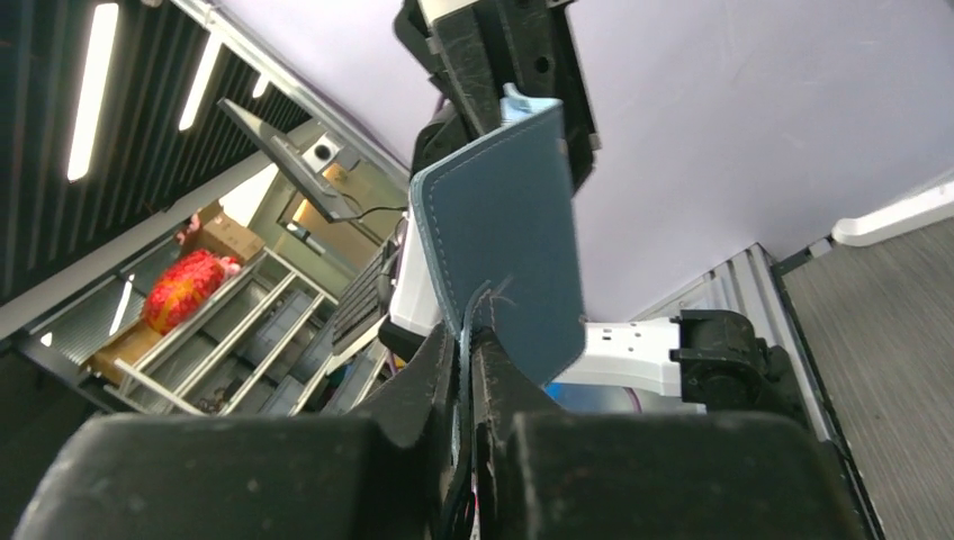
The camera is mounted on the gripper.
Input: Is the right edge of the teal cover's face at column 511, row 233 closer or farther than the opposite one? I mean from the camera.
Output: Farther.
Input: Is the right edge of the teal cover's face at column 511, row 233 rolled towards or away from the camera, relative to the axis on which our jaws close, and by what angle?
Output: Away by 40 deg.
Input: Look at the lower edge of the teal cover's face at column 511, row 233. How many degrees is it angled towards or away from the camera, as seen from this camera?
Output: Away by 7 deg.
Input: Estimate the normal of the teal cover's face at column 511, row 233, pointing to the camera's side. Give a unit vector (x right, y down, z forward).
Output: x=0.65, y=0.14, z=-0.75
